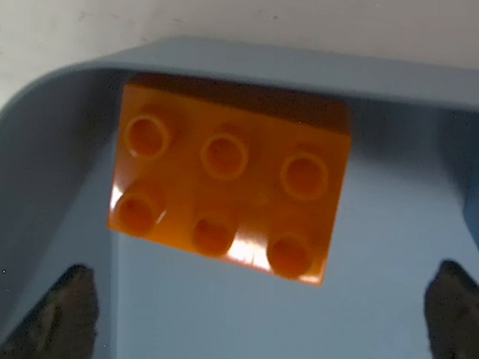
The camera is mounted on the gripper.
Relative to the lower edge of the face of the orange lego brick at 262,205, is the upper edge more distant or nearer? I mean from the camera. Nearer
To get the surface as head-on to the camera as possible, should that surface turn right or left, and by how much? Turn it 6° right
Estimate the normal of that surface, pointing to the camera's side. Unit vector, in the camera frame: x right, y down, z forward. x=-0.13, y=0.47, z=-0.87
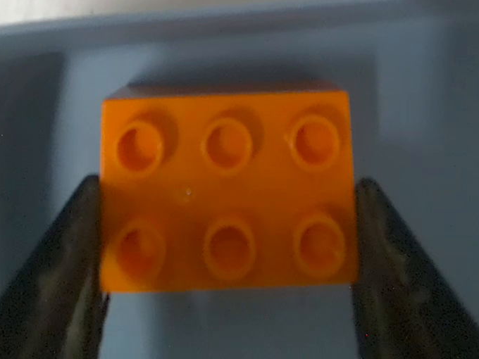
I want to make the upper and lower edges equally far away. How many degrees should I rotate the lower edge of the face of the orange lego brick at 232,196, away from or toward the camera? Turn it 19° toward the camera
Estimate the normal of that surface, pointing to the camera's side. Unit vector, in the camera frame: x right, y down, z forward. x=0.02, y=0.31, z=-0.95
